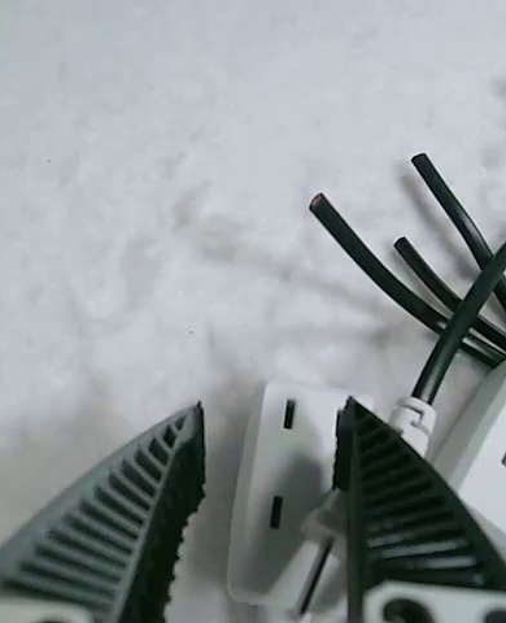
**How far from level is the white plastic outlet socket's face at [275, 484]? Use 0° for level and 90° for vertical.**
2 degrees.

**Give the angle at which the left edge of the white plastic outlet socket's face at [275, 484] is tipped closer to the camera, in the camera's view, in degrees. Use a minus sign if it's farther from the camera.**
6

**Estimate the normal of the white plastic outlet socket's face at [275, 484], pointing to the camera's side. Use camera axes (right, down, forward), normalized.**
x=0.07, y=-0.39, z=-0.92

